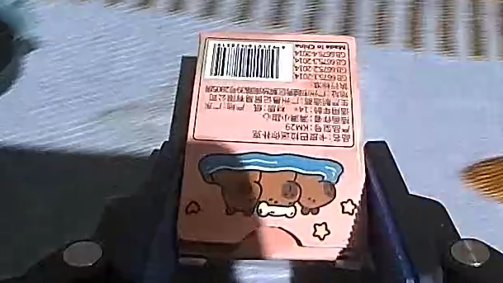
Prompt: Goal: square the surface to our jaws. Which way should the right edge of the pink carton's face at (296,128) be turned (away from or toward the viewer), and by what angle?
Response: turn it 1° away from the viewer

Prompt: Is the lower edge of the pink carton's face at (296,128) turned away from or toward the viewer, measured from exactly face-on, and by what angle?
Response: 25° toward

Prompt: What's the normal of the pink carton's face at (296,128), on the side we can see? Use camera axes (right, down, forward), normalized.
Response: x=-0.05, y=-0.39, z=-0.92

